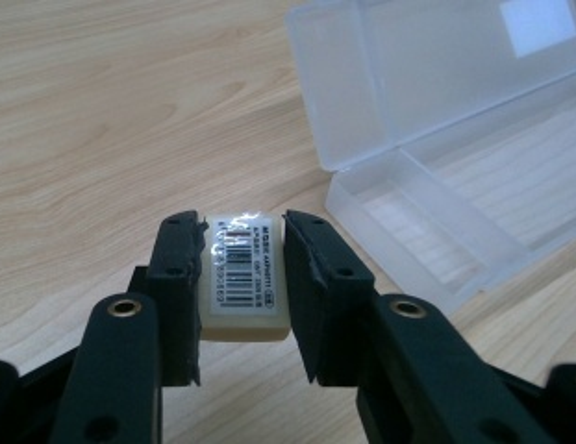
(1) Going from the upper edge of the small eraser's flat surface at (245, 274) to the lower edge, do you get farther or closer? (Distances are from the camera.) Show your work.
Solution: Normal (right, down, forward): [0.16, -0.46, -0.87]
Result: closer
